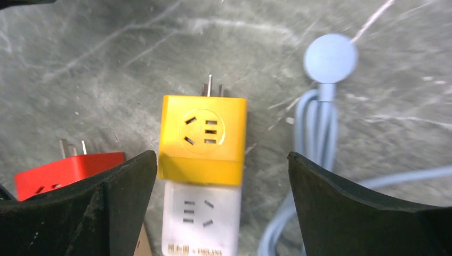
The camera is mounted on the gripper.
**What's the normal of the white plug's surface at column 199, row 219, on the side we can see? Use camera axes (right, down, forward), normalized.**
[-0.09, -0.02, -1.00]

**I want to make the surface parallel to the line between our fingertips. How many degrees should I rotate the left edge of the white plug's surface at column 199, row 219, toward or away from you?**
Turn it 4° toward me.

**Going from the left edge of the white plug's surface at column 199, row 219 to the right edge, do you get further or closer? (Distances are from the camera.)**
Closer.

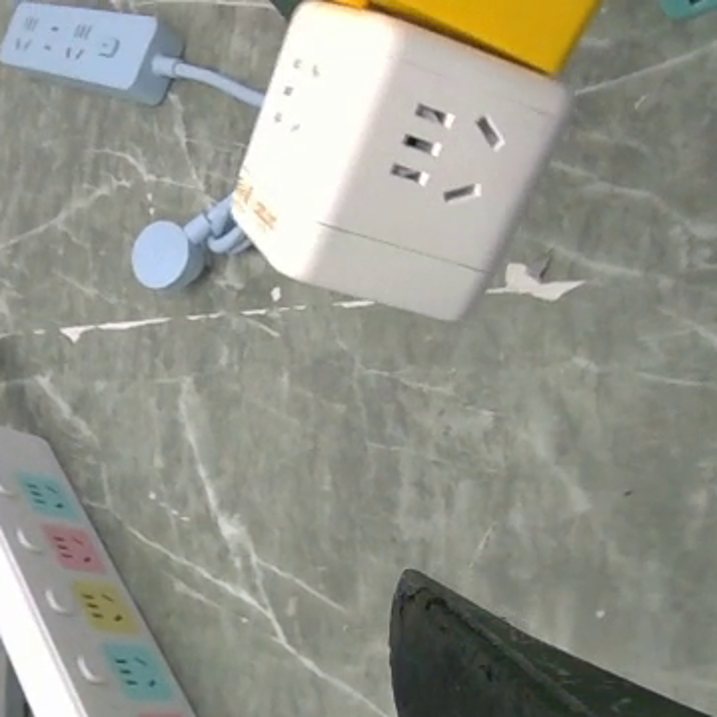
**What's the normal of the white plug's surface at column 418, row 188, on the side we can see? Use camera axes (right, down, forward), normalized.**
[0.37, 0.40, -0.84]

